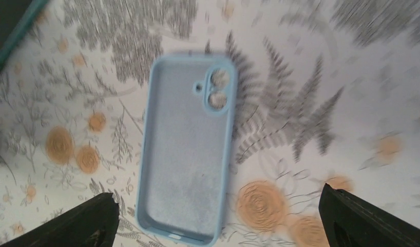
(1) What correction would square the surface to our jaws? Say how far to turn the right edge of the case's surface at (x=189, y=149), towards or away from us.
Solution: Turn it away from us by 14 deg.
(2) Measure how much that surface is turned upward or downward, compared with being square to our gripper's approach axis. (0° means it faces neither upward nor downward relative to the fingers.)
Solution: Upward by 26 deg.
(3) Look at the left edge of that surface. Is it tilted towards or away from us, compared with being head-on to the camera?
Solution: Away from us.
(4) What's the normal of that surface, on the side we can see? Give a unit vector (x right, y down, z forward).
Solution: x=-0.31, y=-0.01, z=-0.95
